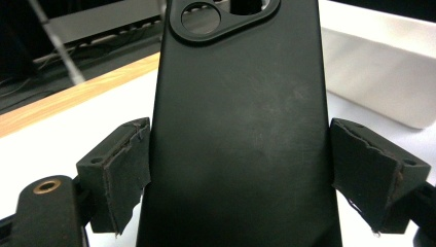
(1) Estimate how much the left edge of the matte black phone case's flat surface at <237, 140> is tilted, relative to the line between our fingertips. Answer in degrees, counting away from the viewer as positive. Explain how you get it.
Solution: Normal (right, down, forward): [-0.03, -0.24, -0.97]
Line between the fingertips: [1.00, 0.00, 0.00]
Result: 2
